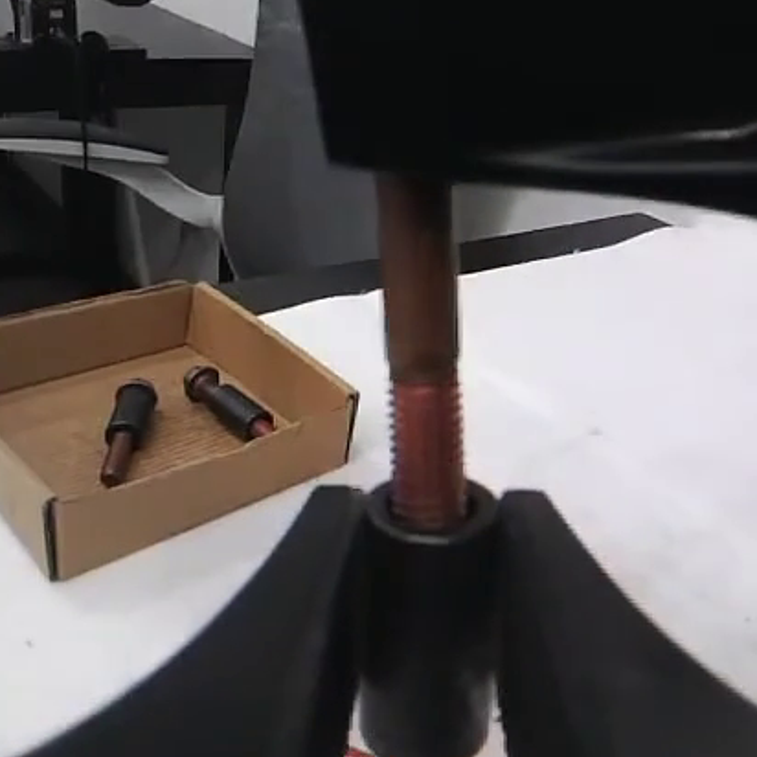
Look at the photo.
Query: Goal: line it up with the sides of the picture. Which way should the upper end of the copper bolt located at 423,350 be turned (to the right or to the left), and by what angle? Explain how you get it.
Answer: Ends: upper 412,173; lower 435,531
Result: Turn it 4 deg to the right.
